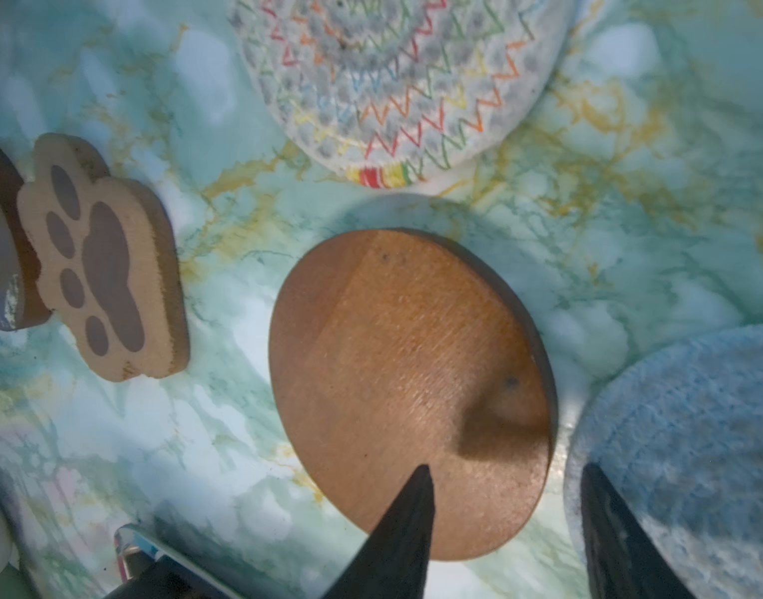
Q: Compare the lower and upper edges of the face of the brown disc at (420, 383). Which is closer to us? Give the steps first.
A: Normal (right, down, forward): [-0.63, 0.22, -0.75]
Result: Upper
